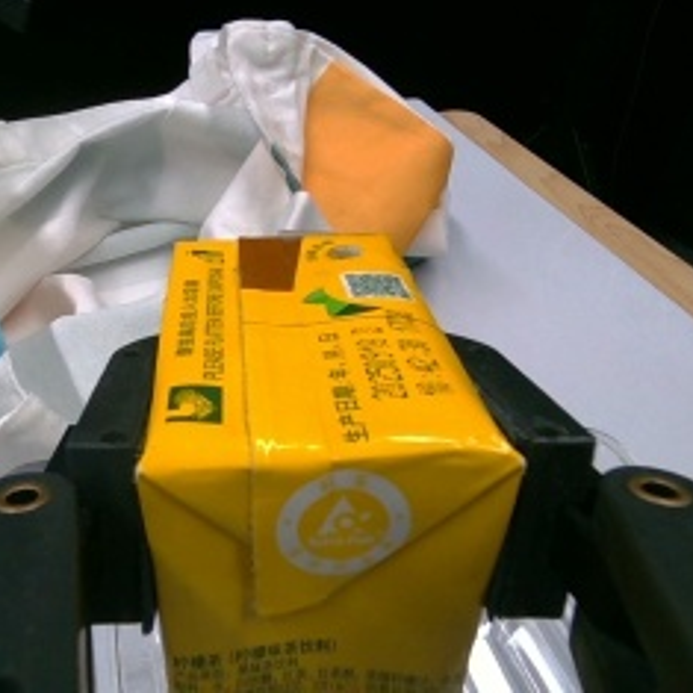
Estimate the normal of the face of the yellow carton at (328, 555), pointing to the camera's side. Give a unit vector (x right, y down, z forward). [0.20, 0.45, -0.87]
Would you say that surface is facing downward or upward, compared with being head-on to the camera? down
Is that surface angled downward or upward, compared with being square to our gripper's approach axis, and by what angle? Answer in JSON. {"direction": "down", "degrees": 8}
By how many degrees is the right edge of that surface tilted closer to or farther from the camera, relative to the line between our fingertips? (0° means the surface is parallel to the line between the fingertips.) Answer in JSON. {"direction": "farther", "degrees": 3}
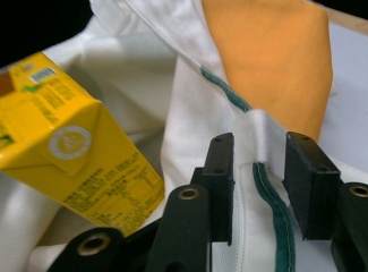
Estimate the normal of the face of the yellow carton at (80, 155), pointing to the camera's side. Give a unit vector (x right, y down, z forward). [0.61, 0.44, -0.66]
